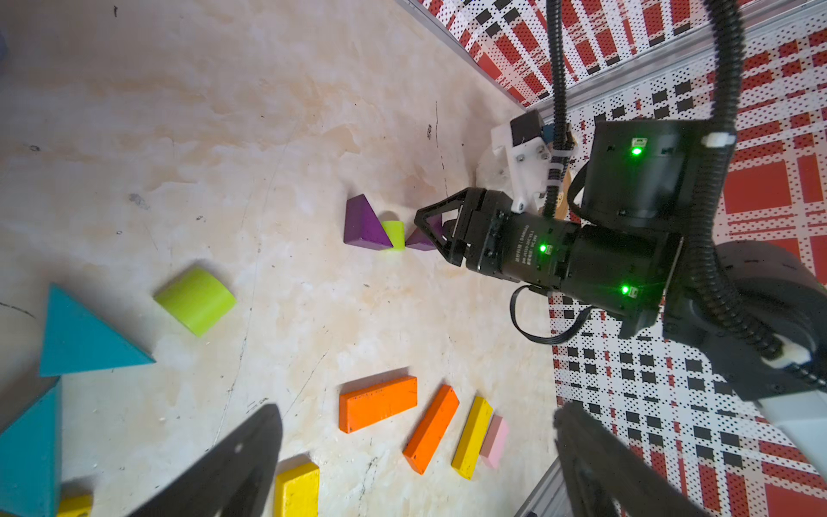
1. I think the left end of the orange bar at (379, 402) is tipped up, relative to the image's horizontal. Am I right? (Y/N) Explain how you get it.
Ends: left (337, 418); right (419, 386)
Result: N
